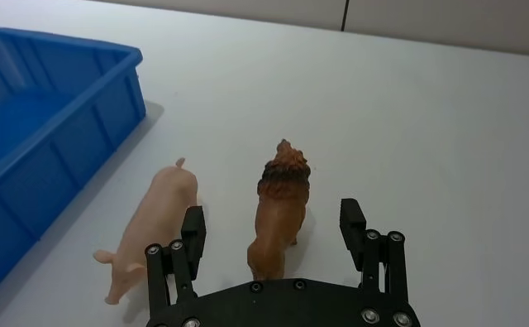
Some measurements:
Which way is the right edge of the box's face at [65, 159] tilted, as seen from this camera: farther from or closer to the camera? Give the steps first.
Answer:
Normal (right, down, forward): x=0.96, y=0.27, z=-0.10
Result: Farther.
